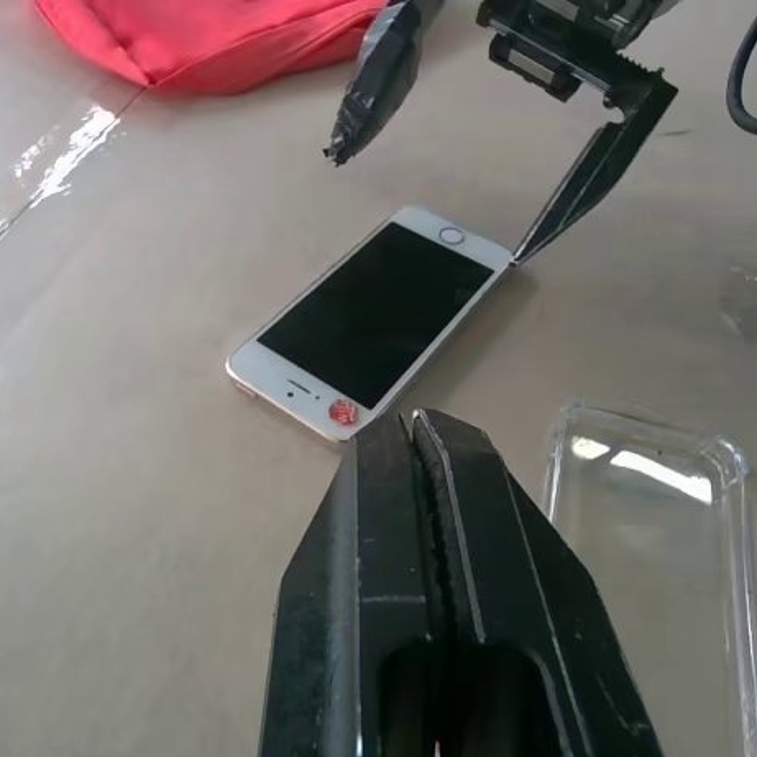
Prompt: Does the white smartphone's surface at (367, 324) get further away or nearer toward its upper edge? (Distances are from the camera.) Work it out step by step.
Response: Normal (right, down, forward): x=0.08, y=-0.61, z=-0.78
Result: further away

